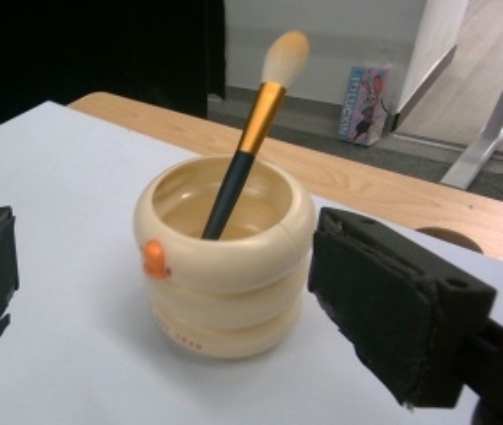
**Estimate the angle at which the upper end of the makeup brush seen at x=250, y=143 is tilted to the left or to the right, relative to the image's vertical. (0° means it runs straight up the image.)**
to the right by 23 degrees

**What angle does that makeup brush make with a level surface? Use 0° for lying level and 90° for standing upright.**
42 degrees

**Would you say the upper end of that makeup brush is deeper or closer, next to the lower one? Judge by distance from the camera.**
deeper

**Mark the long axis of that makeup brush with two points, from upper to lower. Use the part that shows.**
x=297, y=31 and x=209, y=240

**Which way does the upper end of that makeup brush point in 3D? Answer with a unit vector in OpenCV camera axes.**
(0.38, -0.92, 0.08)

